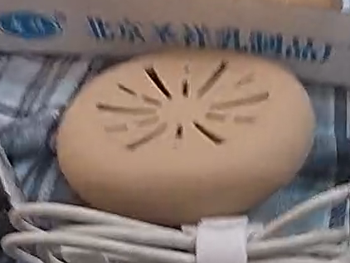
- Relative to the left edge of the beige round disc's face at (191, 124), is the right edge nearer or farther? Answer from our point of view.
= Nearer
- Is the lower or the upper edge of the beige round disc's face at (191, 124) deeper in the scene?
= The upper edge
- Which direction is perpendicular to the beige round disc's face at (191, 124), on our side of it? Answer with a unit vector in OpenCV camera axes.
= x=-0.19, y=-0.78, z=-0.59
